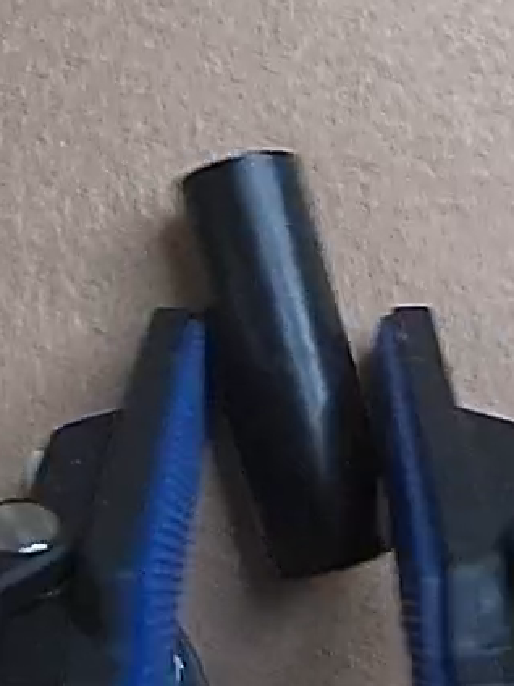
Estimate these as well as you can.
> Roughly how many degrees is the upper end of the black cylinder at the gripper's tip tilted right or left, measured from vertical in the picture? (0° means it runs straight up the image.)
13 degrees left.
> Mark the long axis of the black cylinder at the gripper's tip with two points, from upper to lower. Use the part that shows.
(238,154) and (334,570)
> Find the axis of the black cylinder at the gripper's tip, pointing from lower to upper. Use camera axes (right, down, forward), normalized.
x=-0.22, y=-0.98, z=0.02
